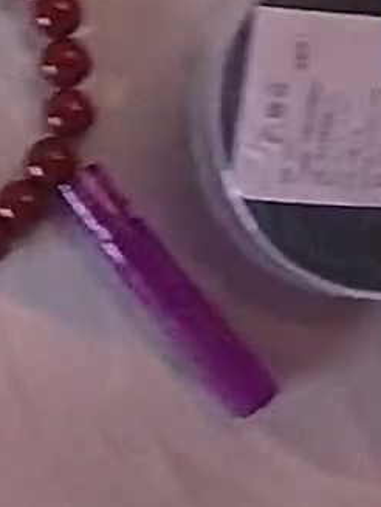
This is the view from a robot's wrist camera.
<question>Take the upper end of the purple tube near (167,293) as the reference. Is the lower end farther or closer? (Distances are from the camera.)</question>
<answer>Farther.</answer>
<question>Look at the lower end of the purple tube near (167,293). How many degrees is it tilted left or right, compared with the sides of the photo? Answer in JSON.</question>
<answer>{"direction": "right", "degrees": 38}</answer>
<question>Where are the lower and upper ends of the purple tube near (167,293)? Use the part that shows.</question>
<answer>(262,410) and (75,171)</answer>
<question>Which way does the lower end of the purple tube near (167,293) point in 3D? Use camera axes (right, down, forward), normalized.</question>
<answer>(0.59, 0.80, 0.13)</answer>
